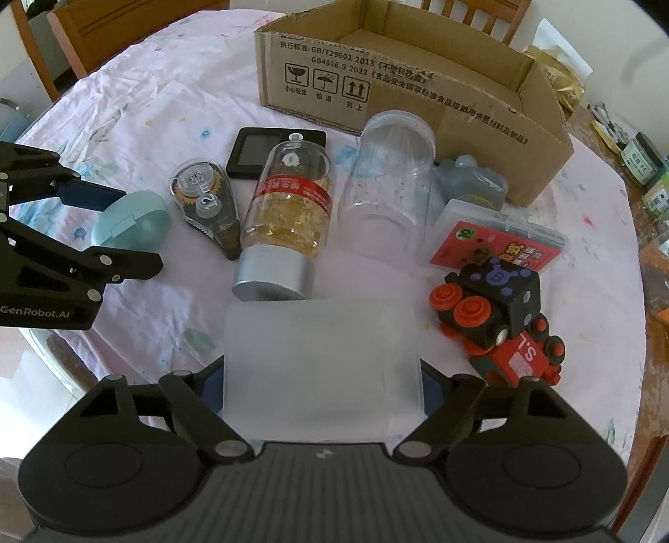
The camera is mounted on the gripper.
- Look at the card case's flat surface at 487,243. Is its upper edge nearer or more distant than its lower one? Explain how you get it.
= Normal (right, down, forward): (-0.12, 0.84, -0.53)
Result: Nearer.
